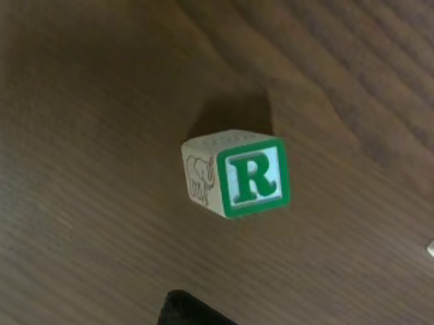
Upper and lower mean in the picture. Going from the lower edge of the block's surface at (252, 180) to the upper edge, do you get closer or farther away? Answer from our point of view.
Closer
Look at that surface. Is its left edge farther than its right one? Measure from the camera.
No
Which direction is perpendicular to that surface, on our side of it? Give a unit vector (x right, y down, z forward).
x=0.48, y=0.18, z=-0.86
